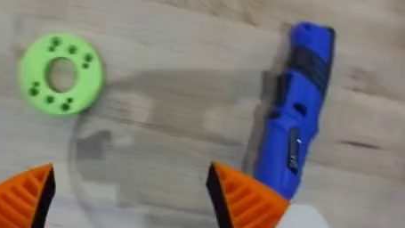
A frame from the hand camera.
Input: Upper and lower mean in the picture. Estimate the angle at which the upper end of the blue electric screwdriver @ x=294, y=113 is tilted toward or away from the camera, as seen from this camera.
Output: 9 degrees away
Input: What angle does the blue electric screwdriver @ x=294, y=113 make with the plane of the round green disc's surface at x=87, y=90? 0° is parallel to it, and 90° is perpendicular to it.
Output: 3 degrees
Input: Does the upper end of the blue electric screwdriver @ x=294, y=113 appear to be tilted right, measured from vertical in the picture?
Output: yes
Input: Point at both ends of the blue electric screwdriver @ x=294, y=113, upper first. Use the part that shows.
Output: x=321, y=23 and x=270, y=194
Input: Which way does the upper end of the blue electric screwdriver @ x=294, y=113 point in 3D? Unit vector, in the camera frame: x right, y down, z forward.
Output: [0.24, -0.97, 0.09]
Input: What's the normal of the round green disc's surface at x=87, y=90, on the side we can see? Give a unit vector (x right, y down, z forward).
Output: [0.22, 0.03, -0.97]
